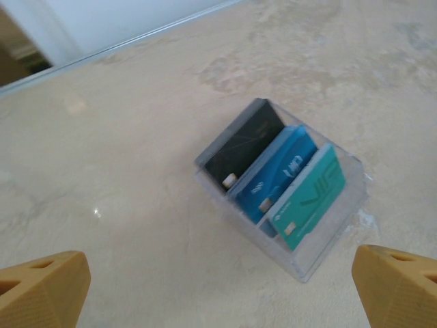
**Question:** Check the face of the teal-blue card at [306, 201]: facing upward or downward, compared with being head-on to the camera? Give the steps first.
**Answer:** Normal (right, down, forward): (0.55, 0.22, -0.81)
Result: down

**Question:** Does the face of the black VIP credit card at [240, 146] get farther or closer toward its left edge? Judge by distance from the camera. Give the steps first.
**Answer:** Normal (right, down, forward): (0.40, 0.06, -0.91)
Result: closer

